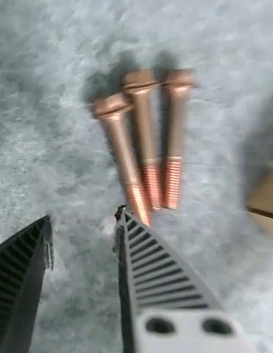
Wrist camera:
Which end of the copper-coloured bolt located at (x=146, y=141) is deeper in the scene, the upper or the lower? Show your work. Ends: lower (x=155, y=209); upper (x=137, y=71)
Axis, upper to lower (right, down, forward): (0.13, 0.95, 0.30)
Result: Lower.
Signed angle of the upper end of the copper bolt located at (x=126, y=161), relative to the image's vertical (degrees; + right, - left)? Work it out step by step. Ends: upper (x=108, y=96); lower (x=144, y=225)
Result: -16
